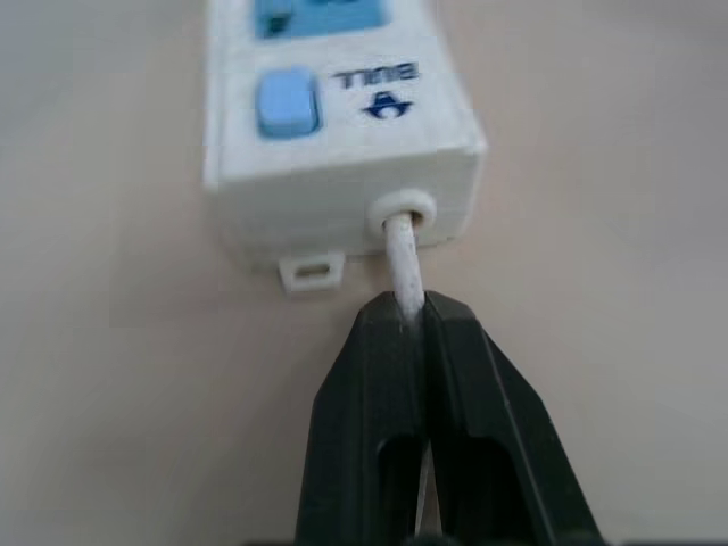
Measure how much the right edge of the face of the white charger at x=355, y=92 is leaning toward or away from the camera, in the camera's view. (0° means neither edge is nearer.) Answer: 6 degrees toward
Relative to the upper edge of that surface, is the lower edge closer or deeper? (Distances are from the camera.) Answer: Closer
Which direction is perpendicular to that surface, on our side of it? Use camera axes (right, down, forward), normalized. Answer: (-0.05, -0.49, -0.87)
